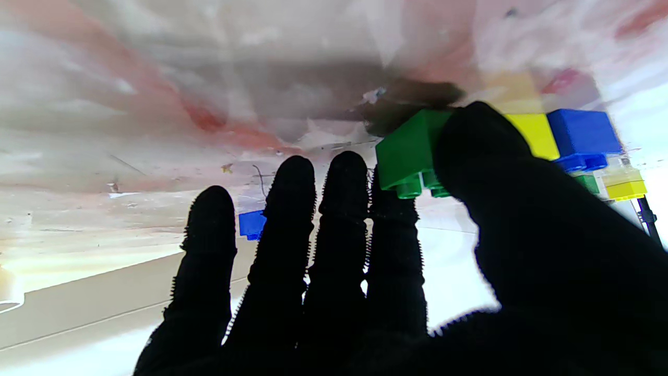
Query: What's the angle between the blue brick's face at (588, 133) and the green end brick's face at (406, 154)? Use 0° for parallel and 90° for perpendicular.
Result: 82 degrees.
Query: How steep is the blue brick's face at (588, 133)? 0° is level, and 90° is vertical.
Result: 88 degrees.
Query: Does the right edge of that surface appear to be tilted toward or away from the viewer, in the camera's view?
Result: Away.
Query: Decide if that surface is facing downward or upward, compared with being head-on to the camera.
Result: Up.
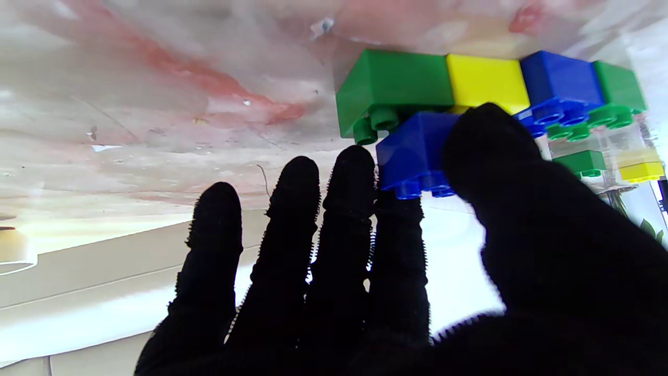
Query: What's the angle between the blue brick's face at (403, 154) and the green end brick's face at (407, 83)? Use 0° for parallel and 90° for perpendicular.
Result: 87 degrees.
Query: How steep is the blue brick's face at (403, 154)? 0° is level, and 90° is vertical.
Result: 86 degrees.
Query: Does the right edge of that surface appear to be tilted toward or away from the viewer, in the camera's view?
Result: Toward.
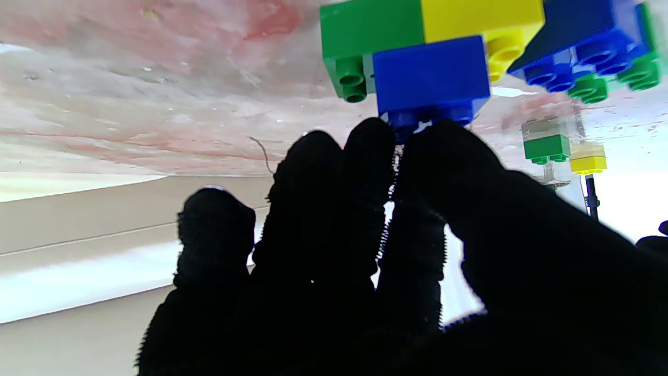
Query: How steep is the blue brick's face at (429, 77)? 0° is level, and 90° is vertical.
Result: 83 degrees.
